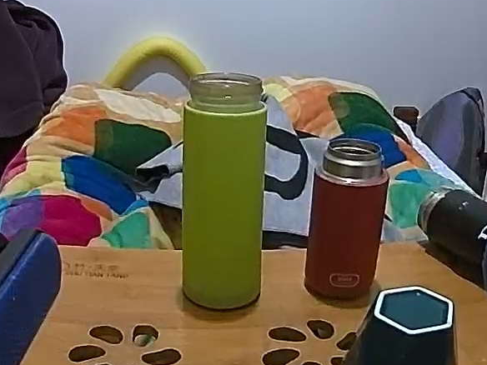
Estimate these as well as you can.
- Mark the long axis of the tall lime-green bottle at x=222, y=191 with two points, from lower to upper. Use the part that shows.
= x=215, y=308 and x=231, y=73
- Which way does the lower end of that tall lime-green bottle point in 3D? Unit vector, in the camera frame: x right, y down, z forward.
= (-0.08, 0.93, 0.35)
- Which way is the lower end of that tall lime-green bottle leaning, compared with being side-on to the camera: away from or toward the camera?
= away
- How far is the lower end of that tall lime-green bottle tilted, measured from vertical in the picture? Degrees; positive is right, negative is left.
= -4
